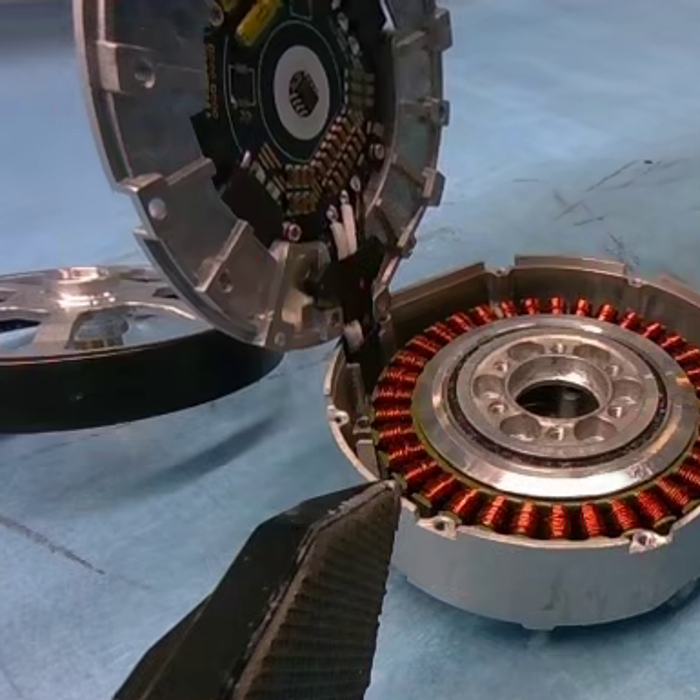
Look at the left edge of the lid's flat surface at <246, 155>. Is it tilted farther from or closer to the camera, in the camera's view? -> closer
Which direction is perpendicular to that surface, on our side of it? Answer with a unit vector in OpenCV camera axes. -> (0.73, 0.22, -0.65)
